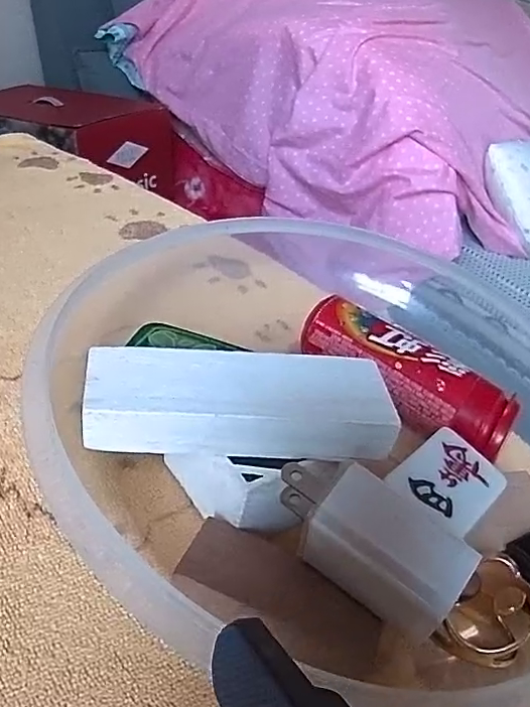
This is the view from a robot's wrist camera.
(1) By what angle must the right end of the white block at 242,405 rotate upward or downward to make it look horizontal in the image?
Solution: turn it upward by 1 degree
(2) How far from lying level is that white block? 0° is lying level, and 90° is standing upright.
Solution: 2 degrees
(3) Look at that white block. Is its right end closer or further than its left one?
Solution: further
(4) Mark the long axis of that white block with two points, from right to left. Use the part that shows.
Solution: 400,410 and 82,402
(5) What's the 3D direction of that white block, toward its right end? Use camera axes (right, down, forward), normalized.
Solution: [0.98, 0.02, 0.21]
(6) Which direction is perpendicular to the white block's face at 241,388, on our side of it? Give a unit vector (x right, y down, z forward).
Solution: [0.15, -0.78, -0.60]
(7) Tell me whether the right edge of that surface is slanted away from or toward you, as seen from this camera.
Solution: away from me
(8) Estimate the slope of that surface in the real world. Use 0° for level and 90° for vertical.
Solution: 1 degree
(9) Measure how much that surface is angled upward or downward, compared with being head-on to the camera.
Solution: upward by 49 degrees
